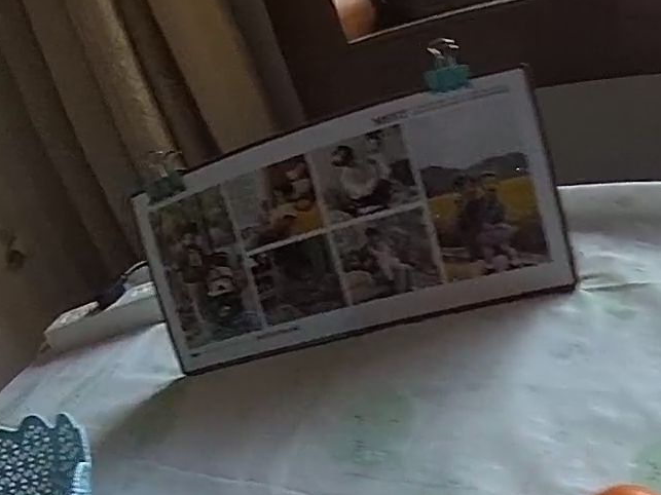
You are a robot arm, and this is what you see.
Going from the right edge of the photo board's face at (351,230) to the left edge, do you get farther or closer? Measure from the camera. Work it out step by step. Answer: Normal (right, down, forward): x=-0.32, y=0.12, z=-0.94
Result: farther
